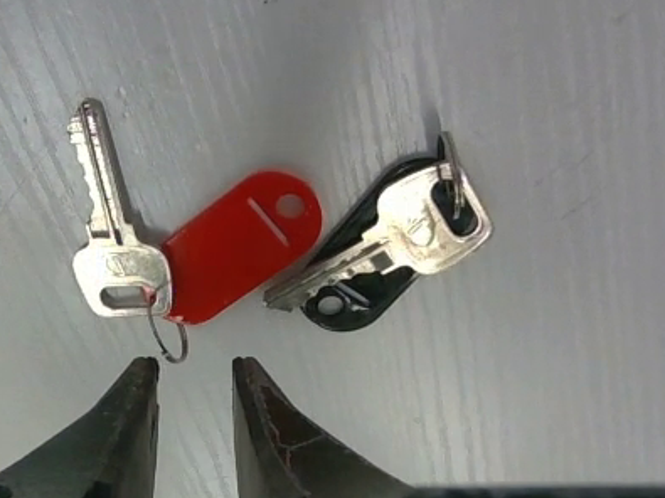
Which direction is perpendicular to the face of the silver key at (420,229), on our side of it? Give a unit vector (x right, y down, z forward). x=0.04, y=0.41, z=-0.91
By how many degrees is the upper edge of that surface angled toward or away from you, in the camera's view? toward me by 23 degrees
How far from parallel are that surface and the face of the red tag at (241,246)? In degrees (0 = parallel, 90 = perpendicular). 1 degree
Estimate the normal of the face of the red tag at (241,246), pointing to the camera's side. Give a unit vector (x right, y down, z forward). x=0.06, y=0.40, z=-0.92
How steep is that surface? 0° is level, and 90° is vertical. 3 degrees
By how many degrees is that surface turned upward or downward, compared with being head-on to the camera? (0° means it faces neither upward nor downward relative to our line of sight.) downward by 23 degrees
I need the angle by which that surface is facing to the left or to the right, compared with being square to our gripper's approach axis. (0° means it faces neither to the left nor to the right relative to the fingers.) to the left by 8 degrees
